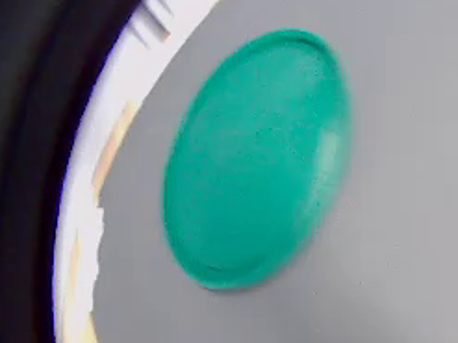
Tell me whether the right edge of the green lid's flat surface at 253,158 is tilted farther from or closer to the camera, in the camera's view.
closer
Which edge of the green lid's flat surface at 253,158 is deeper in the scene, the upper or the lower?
upper
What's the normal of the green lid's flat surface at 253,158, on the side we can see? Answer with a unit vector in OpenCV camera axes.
[-0.56, -0.28, -0.78]
